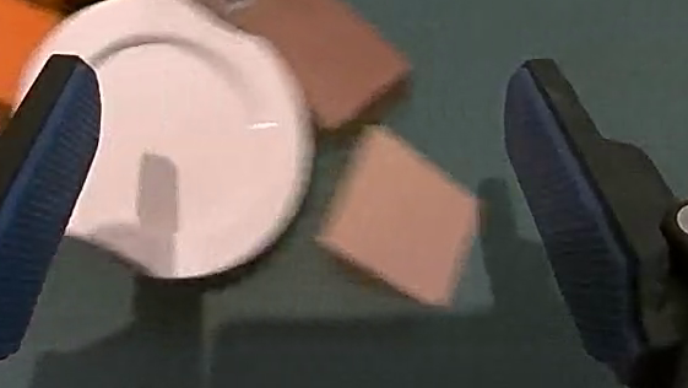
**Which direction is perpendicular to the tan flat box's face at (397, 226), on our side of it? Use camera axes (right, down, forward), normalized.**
x=0.60, y=0.01, z=-0.80

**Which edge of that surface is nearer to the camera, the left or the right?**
The left edge

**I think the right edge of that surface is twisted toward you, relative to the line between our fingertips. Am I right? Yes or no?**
No

